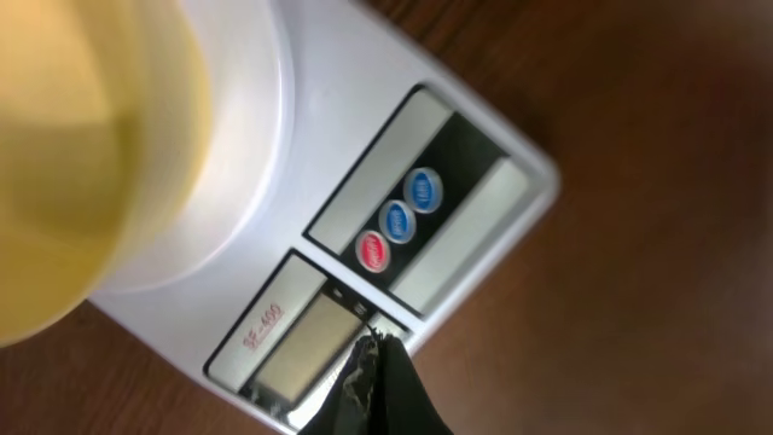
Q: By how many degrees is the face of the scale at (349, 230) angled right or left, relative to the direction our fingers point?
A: 1° left
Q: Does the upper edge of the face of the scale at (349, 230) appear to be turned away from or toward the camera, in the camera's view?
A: Toward the camera
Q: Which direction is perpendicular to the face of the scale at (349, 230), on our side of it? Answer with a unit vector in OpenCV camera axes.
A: x=-0.03, y=0.25, z=-0.97
